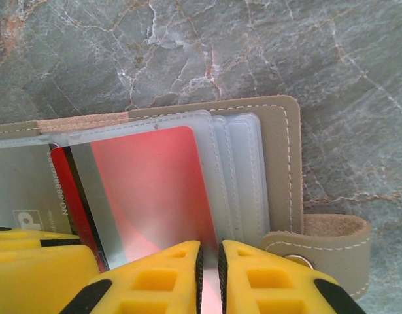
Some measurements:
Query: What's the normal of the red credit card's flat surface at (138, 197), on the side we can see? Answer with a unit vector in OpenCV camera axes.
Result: (-0.24, 0.27, -0.93)
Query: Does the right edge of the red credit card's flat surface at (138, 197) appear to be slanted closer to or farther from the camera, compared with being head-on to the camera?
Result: Closer.
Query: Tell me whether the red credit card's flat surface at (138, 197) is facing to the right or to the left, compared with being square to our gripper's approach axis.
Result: Left.
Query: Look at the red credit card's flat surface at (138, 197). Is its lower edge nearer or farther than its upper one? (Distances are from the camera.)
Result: Farther.
